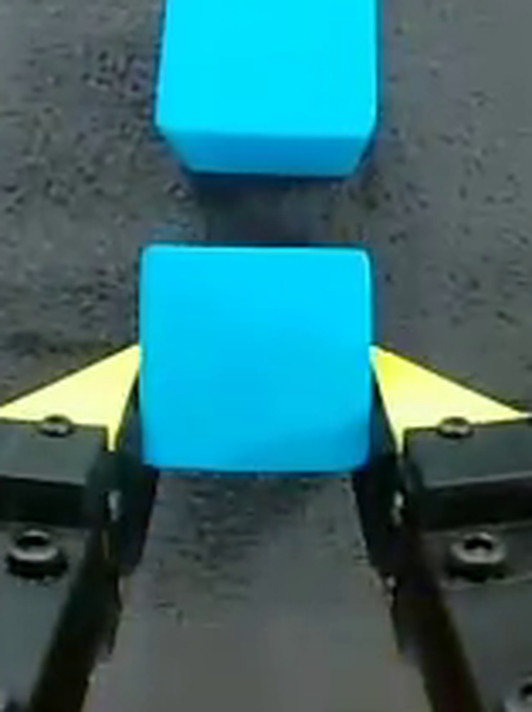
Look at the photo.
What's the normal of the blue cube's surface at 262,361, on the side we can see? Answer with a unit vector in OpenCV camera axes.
[0.00, 0.14, -0.99]
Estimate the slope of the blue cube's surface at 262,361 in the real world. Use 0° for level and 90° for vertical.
5°
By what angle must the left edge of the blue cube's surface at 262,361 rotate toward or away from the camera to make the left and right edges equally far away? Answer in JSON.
{"turn": "none", "degrees": 0}
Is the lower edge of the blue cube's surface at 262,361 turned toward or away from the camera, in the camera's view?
Away
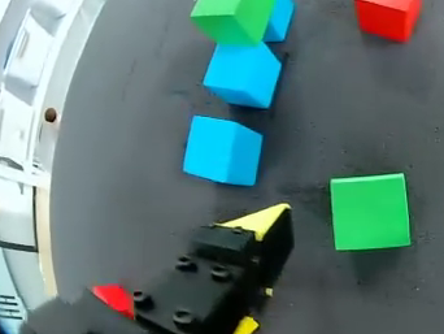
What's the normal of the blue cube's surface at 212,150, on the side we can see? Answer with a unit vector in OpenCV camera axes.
[-0.54, -0.14, -0.83]
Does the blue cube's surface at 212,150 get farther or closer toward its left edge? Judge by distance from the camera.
Farther
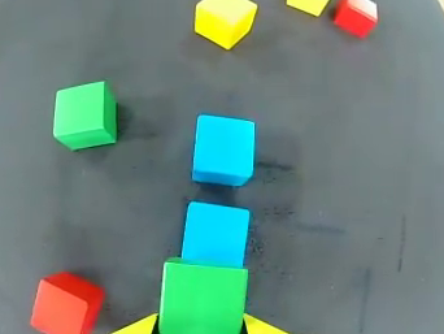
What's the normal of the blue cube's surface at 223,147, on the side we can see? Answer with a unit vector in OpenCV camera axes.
[0.08, -0.20, -0.98]
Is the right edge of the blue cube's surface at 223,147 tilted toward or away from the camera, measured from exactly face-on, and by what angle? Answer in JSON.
{"direction": "away", "degrees": 5}
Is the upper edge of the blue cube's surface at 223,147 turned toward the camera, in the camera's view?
No
